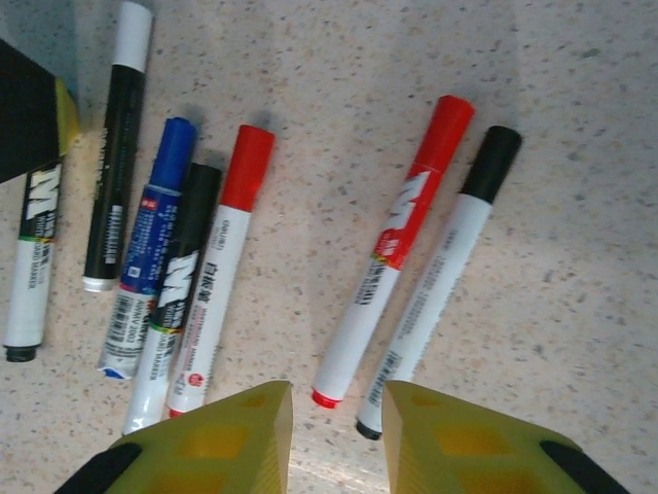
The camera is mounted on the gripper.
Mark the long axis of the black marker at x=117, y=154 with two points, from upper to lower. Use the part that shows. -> x=138, y=4 and x=98, y=292
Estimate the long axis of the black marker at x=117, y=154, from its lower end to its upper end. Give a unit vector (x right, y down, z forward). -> (0.15, -0.99, -0.02)
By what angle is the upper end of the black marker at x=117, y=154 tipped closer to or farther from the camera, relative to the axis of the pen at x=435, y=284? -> Farther by 11 deg
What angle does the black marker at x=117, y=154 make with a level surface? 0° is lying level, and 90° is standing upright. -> 0 deg
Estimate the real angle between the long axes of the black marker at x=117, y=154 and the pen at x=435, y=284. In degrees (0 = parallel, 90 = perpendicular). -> 17 deg
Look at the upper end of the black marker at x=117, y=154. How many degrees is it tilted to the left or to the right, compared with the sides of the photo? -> Right by 8 deg
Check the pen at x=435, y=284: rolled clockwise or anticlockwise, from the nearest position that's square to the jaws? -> Clockwise
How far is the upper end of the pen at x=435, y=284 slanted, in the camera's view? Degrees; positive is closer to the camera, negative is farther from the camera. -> 3
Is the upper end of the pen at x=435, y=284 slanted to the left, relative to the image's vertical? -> No
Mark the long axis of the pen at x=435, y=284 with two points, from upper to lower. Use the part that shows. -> x=511, y=129 and x=361, y=434
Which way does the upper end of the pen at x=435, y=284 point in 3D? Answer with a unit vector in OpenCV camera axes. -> (0.42, -0.90, -0.07)
